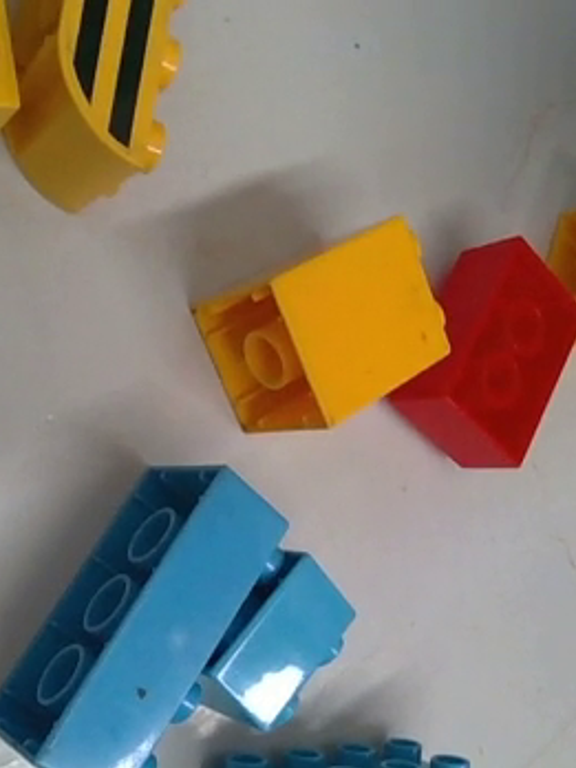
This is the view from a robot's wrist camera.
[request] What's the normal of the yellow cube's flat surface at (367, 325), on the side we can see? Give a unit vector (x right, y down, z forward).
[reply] (0.57, -0.09, -0.81)
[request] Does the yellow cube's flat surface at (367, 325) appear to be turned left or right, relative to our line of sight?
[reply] right
